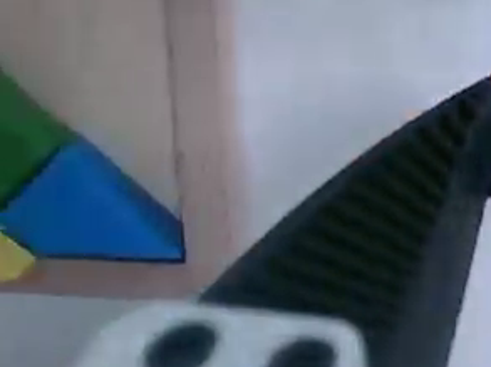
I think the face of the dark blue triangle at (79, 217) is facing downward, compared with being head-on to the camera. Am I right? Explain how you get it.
Normal (right, down, forward): x=-0.35, y=0.50, z=-0.79
Result: yep
